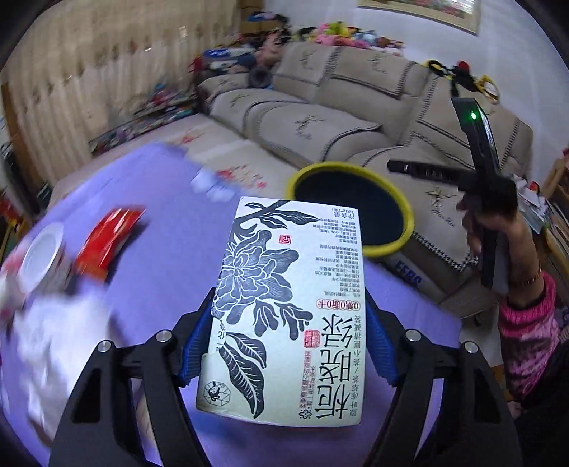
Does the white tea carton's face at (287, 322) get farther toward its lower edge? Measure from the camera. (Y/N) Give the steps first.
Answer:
Normal (right, down, forward): (0.00, -0.59, -0.80)
Result: N
